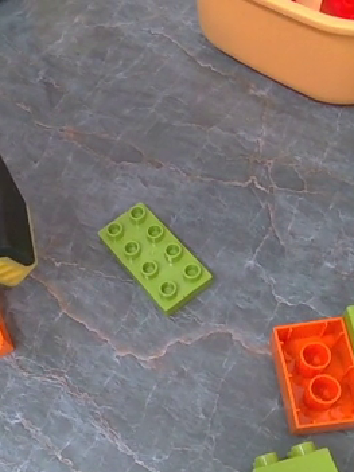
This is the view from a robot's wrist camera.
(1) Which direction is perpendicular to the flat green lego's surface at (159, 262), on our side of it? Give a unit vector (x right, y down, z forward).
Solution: [-0.05, -0.52, -0.85]
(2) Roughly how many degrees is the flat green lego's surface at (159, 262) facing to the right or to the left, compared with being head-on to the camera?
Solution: To the left by 5°.
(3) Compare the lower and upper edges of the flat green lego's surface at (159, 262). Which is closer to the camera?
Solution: The lower edge.
